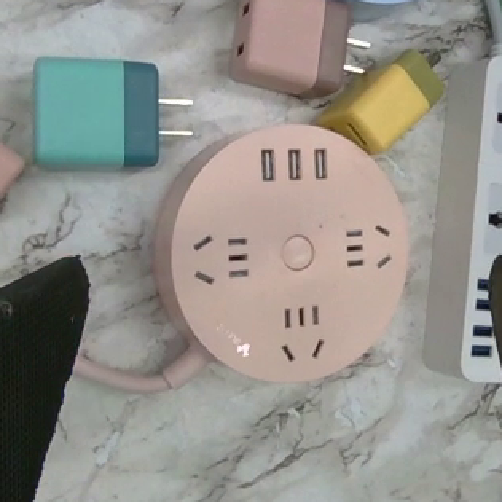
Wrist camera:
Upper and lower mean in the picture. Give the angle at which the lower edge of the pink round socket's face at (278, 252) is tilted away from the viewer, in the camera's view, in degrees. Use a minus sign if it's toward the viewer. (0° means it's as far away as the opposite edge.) 3
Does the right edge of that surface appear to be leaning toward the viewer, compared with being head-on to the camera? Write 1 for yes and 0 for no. 0
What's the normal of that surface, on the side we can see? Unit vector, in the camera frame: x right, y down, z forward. [0.34, 0.05, -0.94]
